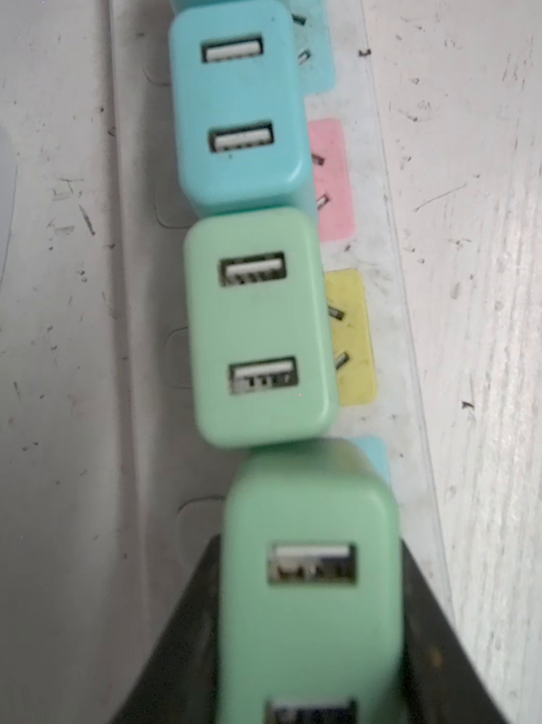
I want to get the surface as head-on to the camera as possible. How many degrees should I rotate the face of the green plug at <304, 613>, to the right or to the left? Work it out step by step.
Normal (right, down, forward): x=-0.10, y=-0.01, z=-1.00
Result: turn it 2 degrees right
